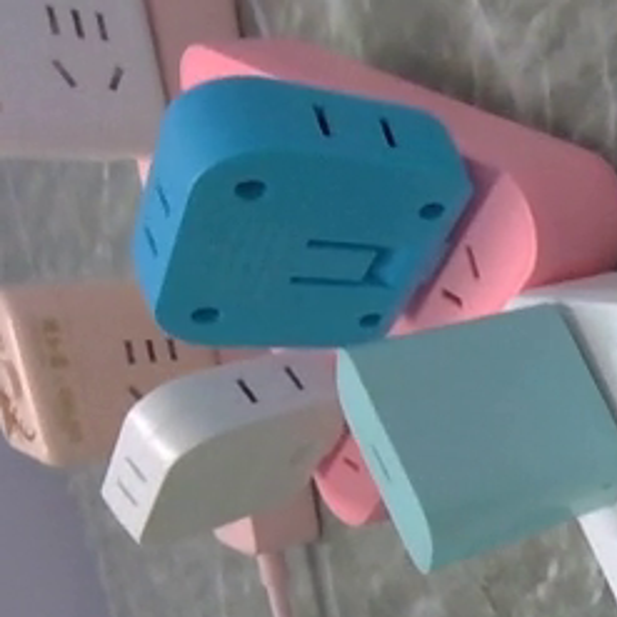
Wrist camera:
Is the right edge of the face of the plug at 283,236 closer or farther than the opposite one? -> Farther
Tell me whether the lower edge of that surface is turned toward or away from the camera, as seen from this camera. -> Away
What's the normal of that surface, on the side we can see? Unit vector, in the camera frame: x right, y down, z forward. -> [0.23, 0.79, -0.57]
